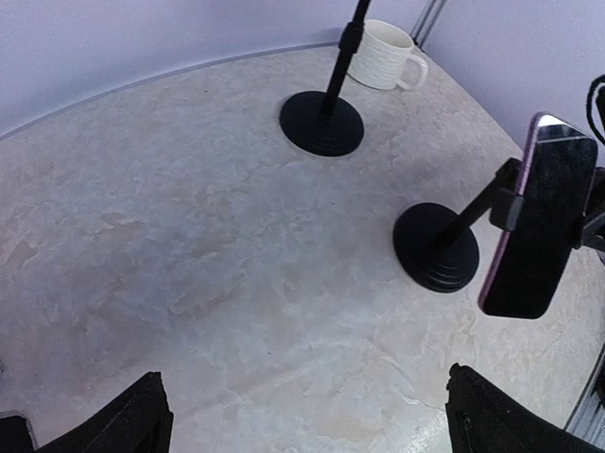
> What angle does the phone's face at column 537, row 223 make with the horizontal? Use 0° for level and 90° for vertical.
47 degrees
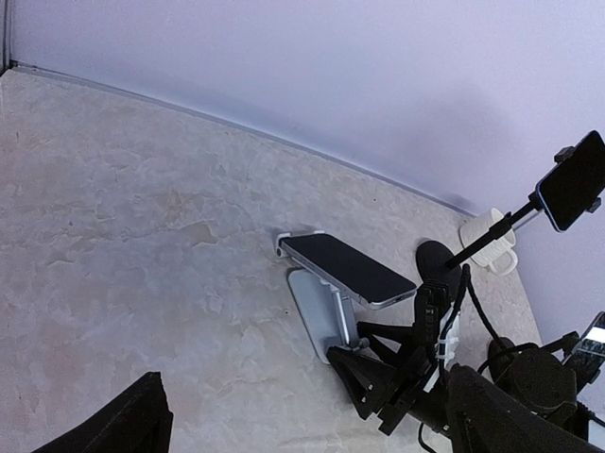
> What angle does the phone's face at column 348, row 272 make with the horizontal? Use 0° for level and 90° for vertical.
31 degrees
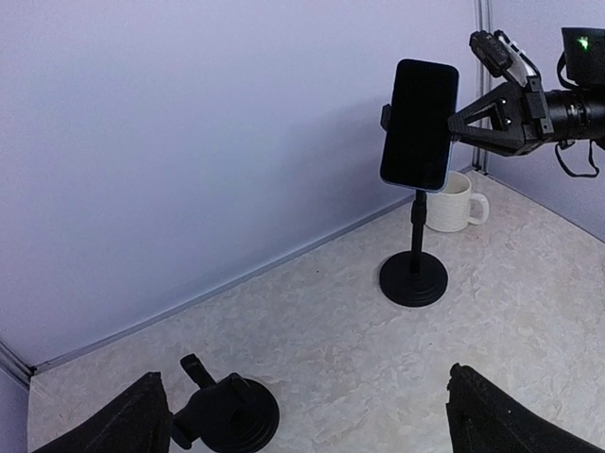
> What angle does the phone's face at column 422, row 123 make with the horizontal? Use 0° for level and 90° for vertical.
51 degrees
